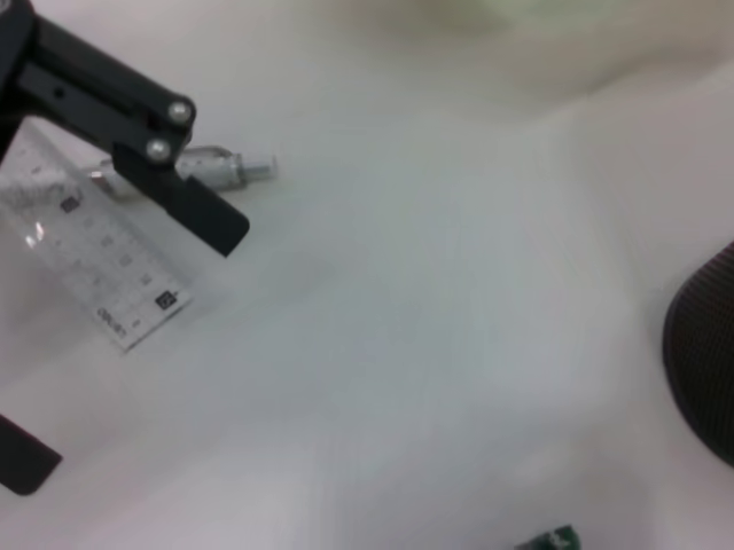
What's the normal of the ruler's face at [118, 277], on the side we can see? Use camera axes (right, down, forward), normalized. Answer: [-0.14, -0.57, -0.81]
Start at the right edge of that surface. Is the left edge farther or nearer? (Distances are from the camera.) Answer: farther
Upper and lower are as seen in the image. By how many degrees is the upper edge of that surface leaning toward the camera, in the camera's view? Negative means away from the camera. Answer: -38
